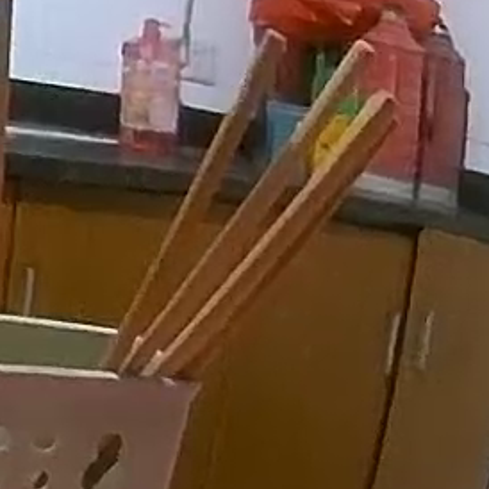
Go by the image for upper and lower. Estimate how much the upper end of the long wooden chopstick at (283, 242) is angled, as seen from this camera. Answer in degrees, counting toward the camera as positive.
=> 10
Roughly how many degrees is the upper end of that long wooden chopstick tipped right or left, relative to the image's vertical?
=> Right by 39 deg.
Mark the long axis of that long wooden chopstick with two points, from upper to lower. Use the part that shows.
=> (394, 100) and (164, 380)
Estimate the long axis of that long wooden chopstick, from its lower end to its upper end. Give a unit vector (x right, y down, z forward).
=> [0.65, -0.73, -0.19]
